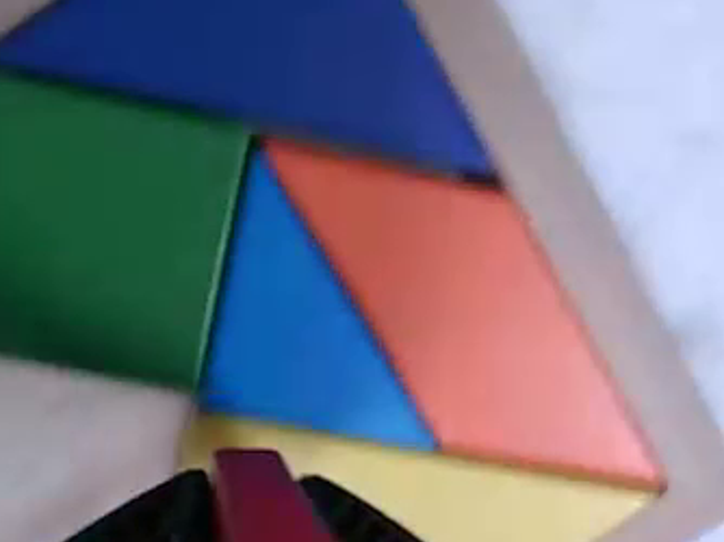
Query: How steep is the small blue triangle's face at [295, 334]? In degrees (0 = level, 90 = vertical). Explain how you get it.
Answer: Normal (right, down, forward): [0.27, 0.18, -0.95]
Up: [0.27, 0.14, -0.95]
Result: 2°
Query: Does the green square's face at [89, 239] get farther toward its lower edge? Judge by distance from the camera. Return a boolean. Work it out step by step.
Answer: Normal (right, down, forward): [0.25, 0.17, -0.95]
Result: True
